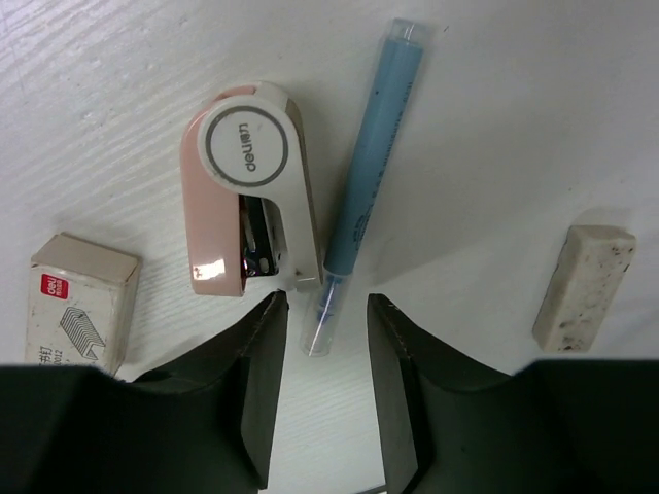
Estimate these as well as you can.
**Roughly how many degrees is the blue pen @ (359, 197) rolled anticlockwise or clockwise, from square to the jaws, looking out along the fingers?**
15 deg clockwise.

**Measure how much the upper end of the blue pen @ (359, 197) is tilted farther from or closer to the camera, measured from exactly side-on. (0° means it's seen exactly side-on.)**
26 deg closer to the camera.

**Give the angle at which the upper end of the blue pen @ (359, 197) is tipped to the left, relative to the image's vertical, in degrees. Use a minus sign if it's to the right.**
-17

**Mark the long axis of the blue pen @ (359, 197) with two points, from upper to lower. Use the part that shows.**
(411, 21) and (311, 355)

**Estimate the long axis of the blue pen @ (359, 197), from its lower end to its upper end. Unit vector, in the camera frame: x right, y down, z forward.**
[0.23, -0.84, -0.50]

